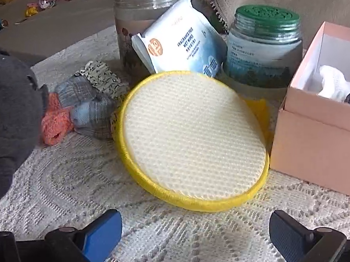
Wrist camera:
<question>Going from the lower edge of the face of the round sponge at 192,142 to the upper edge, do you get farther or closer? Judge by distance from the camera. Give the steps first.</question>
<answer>Normal (right, down, forward): (0.16, -0.56, -0.81)
Result: farther</answer>
